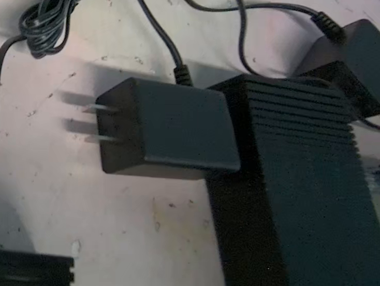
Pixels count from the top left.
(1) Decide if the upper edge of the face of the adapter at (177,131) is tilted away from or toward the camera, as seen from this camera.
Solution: Away.
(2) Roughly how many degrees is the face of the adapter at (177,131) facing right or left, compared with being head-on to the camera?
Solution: Right by 47°.
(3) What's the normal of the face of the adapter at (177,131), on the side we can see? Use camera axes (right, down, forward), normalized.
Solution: x=0.72, y=-0.25, z=-0.65
